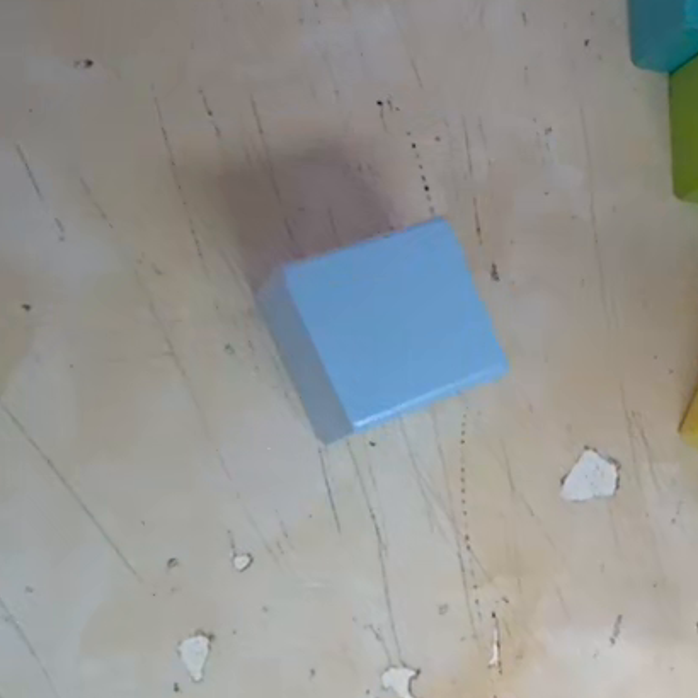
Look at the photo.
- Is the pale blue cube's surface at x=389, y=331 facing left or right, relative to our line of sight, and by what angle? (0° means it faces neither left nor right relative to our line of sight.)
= 12° right
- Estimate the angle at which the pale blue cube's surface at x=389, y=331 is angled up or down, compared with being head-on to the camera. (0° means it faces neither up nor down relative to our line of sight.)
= 8° up
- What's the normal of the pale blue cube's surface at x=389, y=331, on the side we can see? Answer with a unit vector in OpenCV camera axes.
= [0.18, -0.12, -0.98]
